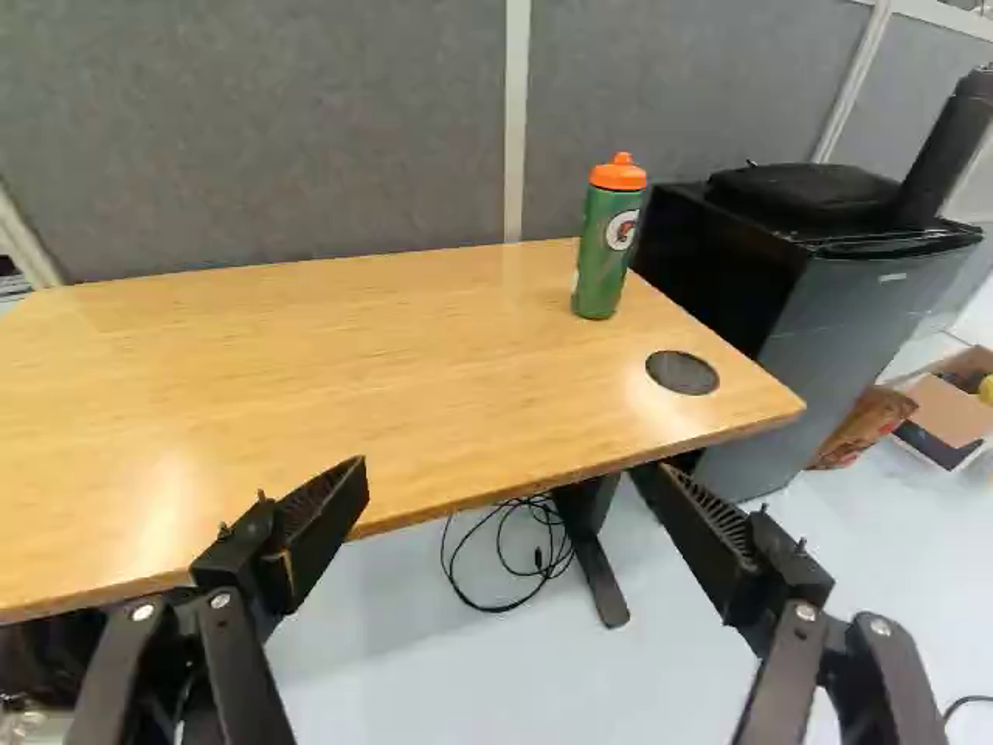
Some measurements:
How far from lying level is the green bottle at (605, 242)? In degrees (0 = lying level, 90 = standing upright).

88 degrees.

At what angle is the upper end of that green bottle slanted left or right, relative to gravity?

1 degree left.

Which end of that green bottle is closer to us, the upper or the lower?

Upper.

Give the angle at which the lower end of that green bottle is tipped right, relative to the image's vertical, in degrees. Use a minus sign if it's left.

-10

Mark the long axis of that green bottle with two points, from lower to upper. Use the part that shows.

(592, 318) and (620, 152)

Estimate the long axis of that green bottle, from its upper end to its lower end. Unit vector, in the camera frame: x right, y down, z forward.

[0.02, 0.76, 0.65]

